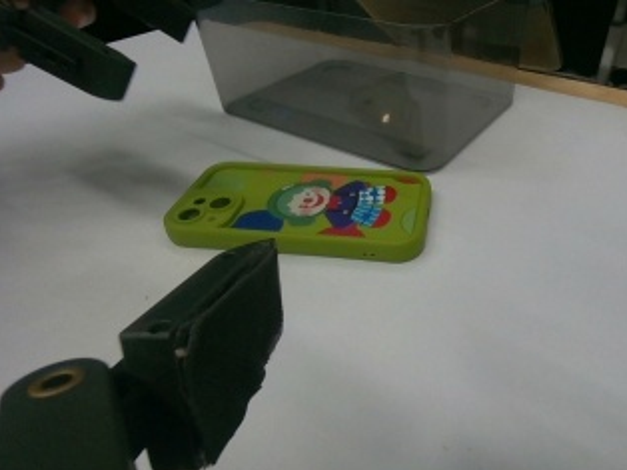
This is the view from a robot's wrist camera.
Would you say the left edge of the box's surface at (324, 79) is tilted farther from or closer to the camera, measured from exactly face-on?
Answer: farther
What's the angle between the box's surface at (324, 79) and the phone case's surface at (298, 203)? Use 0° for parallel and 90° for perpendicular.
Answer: 89 degrees
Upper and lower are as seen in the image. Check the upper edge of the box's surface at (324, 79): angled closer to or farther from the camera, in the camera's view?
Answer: closer
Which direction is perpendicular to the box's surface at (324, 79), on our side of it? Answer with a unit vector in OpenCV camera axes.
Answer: (-0.66, 0.53, -0.53)
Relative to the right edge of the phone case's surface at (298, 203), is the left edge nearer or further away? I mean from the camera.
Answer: further away
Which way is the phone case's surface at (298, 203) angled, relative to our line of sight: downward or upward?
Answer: up
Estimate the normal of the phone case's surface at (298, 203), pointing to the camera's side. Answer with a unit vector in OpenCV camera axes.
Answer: (-0.14, -0.77, -0.62)
